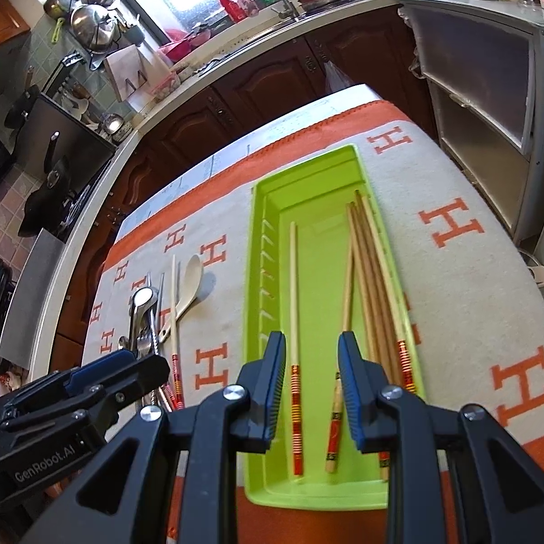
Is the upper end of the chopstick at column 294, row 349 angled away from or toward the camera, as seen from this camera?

Away.

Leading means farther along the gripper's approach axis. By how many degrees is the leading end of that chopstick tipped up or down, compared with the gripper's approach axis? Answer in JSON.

{"direction": "up", "degrees": 42}

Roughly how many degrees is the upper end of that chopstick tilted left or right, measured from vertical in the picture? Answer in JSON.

{"direction": "left", "degrees": 1}

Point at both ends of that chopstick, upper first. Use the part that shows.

column 293, row 221 and column 298, row 475

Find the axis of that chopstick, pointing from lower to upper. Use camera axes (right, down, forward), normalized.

x=0.03, y=-0.85, z=0.53

